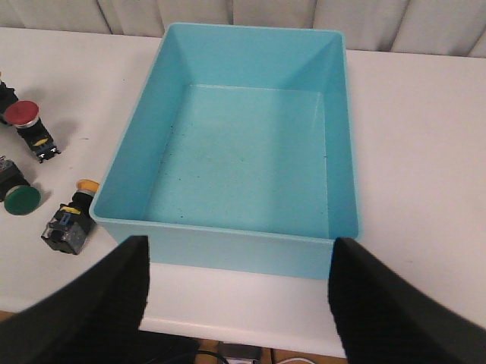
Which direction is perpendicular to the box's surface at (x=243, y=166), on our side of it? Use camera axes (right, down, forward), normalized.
x=0.02, y=-0.59, z=-0.81
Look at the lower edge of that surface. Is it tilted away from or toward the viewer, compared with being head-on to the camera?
Toward
